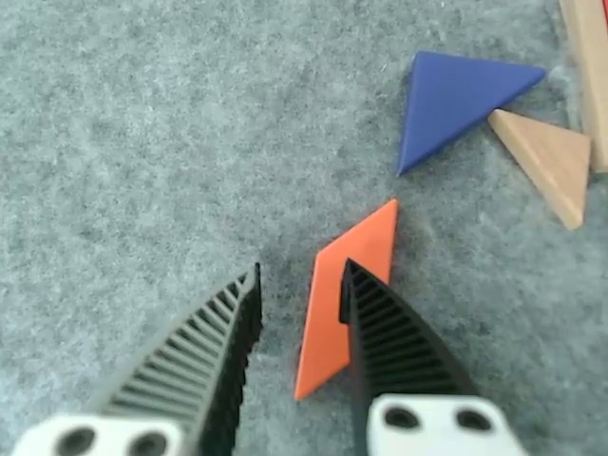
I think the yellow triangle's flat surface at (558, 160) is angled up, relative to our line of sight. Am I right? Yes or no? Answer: Yes.
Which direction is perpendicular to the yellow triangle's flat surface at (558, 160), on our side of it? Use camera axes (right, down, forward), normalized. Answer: (-0.07, -0.25, -0.97)
